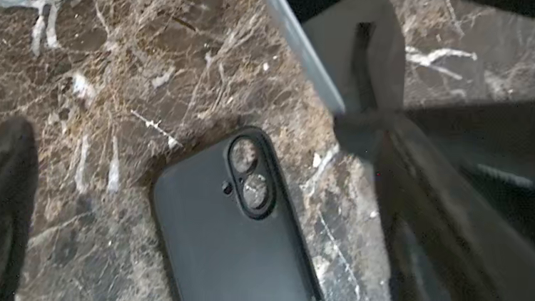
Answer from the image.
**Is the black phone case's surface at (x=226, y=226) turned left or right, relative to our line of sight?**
Right

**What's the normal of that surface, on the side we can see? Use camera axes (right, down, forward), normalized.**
x=0.48, y=-0.02, z=-0.88

